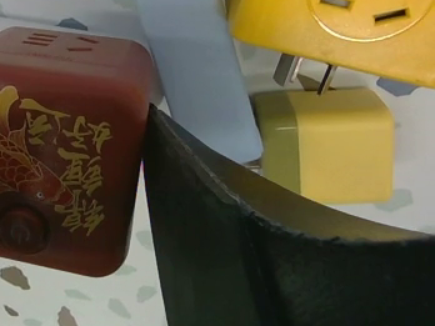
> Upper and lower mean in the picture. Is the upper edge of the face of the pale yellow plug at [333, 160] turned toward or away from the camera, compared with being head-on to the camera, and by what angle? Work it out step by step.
Normal (right, down, forward): [0.01, 0.50, -0.87]
Result: 30 degrees toward
